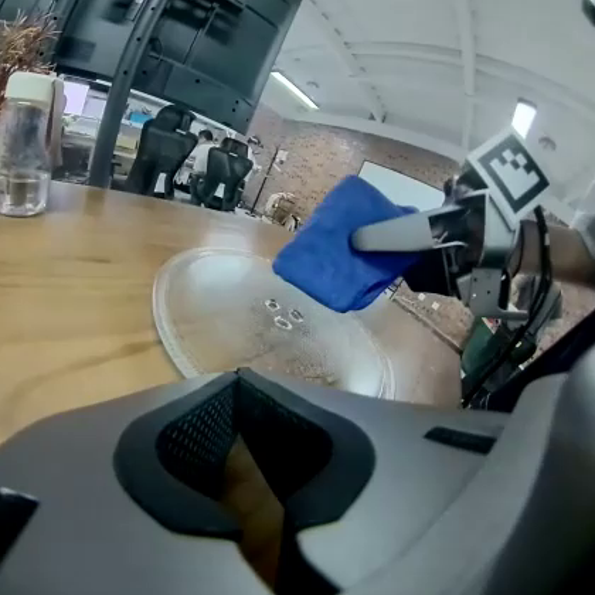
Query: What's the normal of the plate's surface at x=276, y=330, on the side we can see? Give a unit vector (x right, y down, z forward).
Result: (0.50, -0.77, -0.40)
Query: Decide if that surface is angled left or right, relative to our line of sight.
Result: right
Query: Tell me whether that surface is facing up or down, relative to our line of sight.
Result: up
